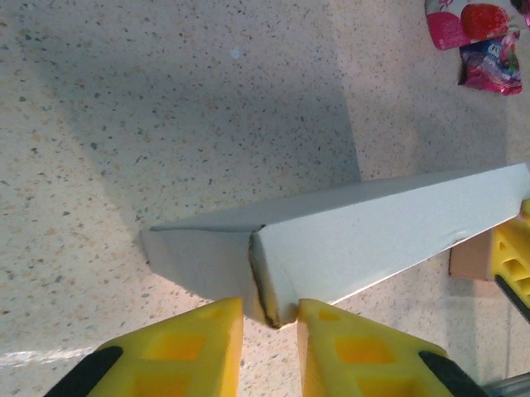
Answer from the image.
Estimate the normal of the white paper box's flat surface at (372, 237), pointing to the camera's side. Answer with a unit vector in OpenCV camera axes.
(0.51, -0.12, -0.85)
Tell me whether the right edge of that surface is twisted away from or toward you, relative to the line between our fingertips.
Away
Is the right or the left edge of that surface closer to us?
Left
